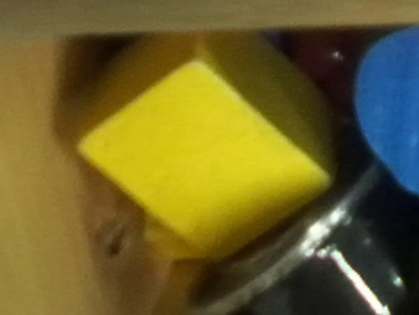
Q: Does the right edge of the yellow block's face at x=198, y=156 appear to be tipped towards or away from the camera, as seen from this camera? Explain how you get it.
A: Normal (right, down, forward): (-0.26, 0.60, -0.76)
Result: Towards.
